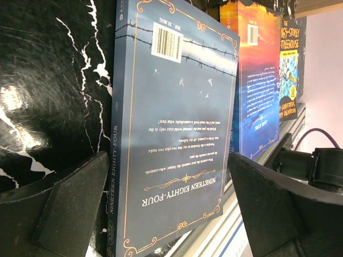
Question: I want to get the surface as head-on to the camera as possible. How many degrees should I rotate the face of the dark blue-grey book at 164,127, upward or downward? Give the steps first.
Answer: Normal (right, down, forward): [0.71, 0.12, -0.69]
Result: turn it 9 degrees up

